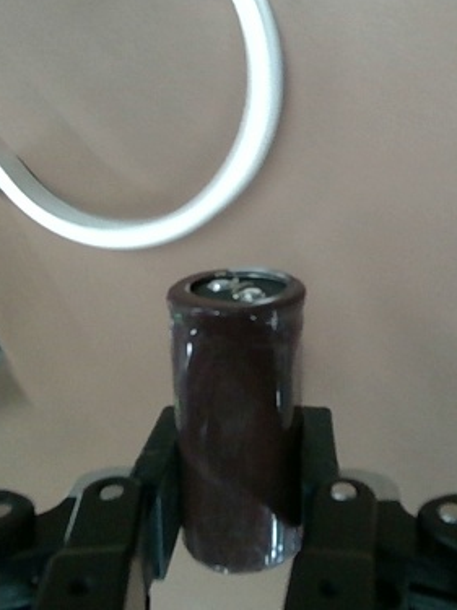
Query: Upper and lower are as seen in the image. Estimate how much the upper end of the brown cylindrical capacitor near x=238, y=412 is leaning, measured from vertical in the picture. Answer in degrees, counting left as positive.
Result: 2
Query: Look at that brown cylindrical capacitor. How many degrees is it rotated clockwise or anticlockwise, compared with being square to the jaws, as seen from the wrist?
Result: 0 degrees
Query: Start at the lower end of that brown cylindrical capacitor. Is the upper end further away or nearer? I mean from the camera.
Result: nearer
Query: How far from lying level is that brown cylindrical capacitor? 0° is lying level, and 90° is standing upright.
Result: 7 degrees
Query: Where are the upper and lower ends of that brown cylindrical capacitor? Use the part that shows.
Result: x=234, y=270 and x=242, y=572
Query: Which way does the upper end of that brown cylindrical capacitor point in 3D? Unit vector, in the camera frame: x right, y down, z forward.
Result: (-0.03, -0.97, -0.22)
